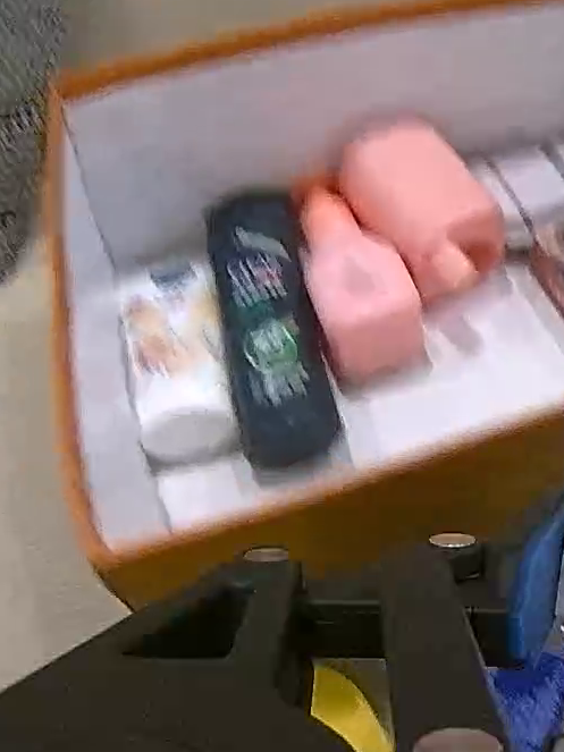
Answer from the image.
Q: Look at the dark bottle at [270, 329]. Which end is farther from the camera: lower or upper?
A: The upper end.
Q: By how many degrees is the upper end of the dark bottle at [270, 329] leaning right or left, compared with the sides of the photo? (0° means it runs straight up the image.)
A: 11° left.
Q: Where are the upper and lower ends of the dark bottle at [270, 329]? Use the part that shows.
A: [247, 192] and [300, 465]
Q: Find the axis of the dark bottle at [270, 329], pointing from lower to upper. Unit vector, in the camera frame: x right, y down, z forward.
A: x=-0.18, y=-0.81, z=0.56
